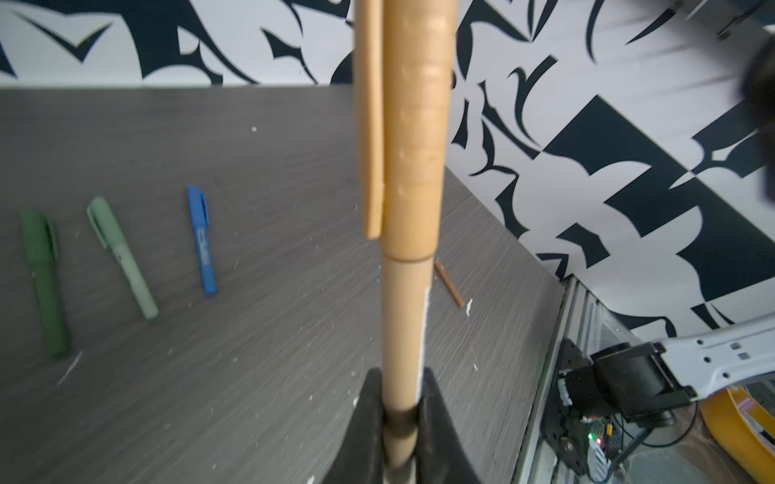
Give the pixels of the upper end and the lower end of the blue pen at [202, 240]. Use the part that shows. [195, 185] and [209, 295]
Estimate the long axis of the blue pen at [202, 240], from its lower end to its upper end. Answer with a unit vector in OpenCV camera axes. (-0.40, -0.83, 0.39)
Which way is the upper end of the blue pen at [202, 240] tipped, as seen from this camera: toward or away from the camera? away from the camera
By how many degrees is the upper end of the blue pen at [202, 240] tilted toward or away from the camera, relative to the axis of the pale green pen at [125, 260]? away from the camera by 3 deg
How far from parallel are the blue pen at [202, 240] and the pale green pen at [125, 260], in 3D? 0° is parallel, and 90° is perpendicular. 18 deg
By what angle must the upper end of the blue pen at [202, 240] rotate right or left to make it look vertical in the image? turn it right by 8 deg
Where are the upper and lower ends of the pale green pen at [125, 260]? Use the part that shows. [91, 197] and [155, 317]
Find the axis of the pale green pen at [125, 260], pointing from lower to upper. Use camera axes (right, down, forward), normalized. (-0.63, -0.75, 0.19)
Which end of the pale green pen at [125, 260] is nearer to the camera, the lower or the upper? the lower end
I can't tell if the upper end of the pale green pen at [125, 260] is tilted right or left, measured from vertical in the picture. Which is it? left
